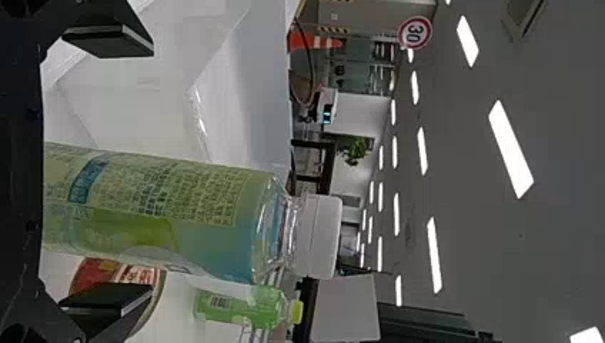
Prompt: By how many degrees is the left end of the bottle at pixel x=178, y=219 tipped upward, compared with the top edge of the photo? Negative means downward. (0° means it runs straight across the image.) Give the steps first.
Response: Ends: left x=26, y=193; right x=295, y=239
Result: 10

